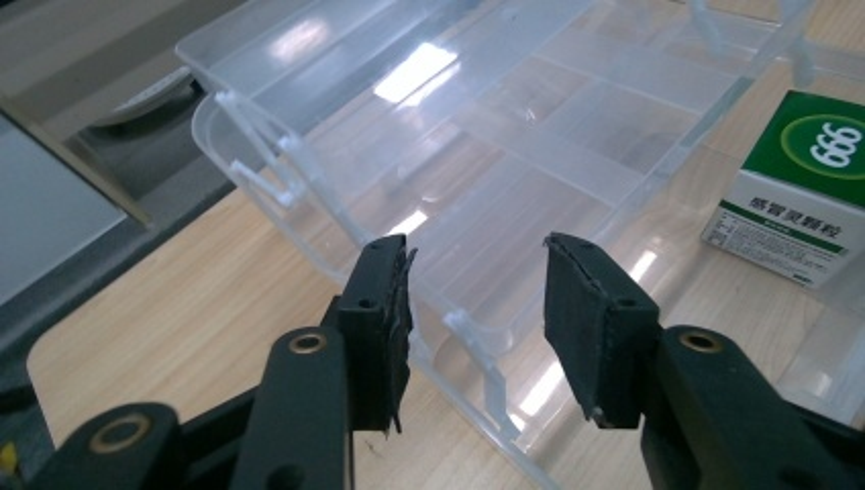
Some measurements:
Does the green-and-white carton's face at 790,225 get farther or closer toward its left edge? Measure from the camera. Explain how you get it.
Normal (right, down, forward): [-0.65, 0.68, -0.33]
Result: farther
